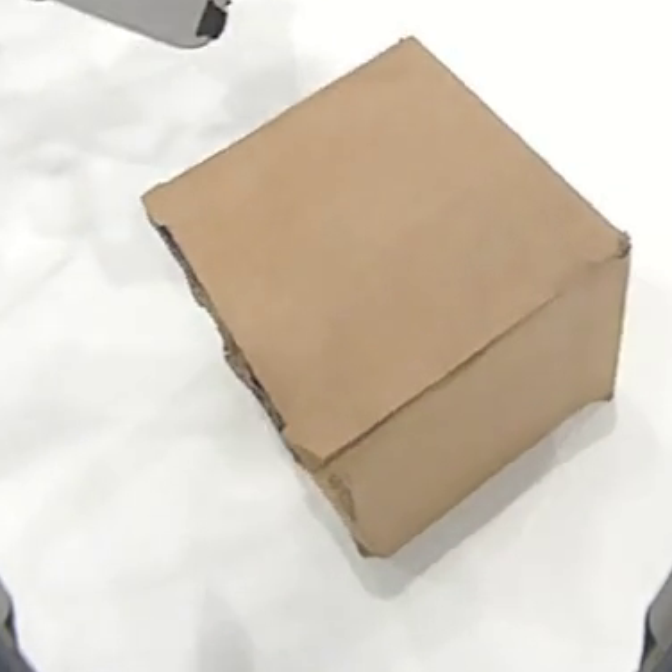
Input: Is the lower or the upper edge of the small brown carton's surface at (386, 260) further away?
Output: Upper.
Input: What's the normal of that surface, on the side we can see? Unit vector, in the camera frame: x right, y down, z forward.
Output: (-0.17, -0.40, -0.90)
